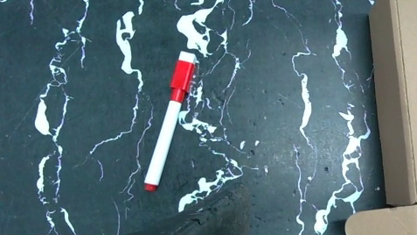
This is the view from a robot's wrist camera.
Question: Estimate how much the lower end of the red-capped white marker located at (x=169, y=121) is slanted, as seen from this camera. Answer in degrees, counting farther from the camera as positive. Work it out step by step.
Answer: Ends: lower (x=149, y=191); upper (x=189, y=52)
Axis, upper to lower (right, down, forward): (-0.26, 0.96, -0.11)
Result: -5

